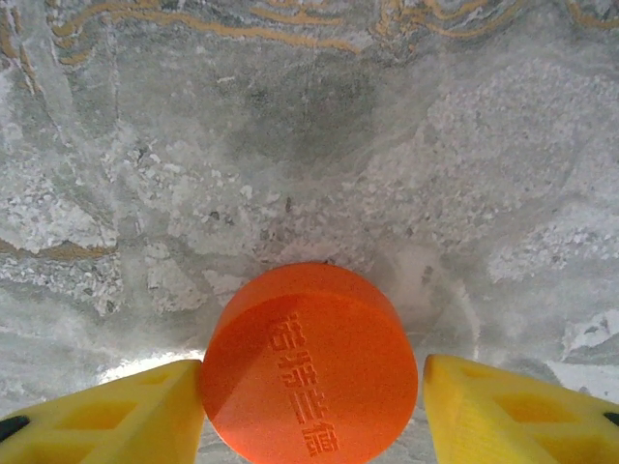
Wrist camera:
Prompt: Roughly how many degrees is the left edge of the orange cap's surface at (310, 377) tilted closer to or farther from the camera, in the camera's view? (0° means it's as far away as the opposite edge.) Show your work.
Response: Normal (right, down, forward): [0.01, 0.28, -0.96]
Result: Closer by 1 degree

